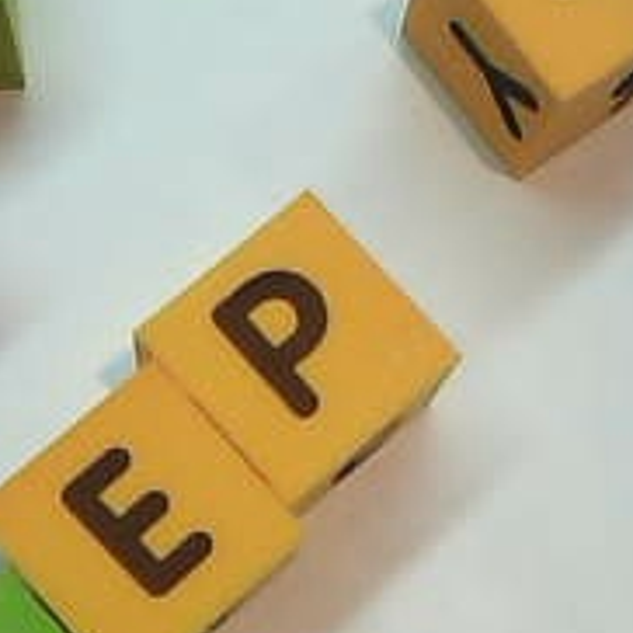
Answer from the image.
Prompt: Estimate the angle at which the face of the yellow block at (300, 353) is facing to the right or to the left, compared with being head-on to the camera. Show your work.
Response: Normal (right, down, forward): (0.08, -0.27, -0.96)
Result: right by 4 degrees

